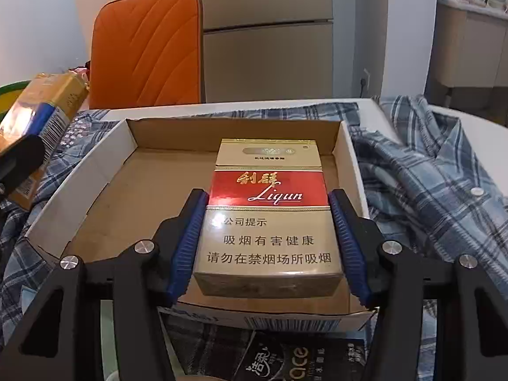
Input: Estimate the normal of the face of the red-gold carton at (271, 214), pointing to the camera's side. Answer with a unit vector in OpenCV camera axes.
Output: x=-0.01, y=-0.69, z=-0.72
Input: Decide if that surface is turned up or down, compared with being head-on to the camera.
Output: up
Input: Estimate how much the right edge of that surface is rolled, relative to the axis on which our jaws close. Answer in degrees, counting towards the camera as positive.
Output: -1
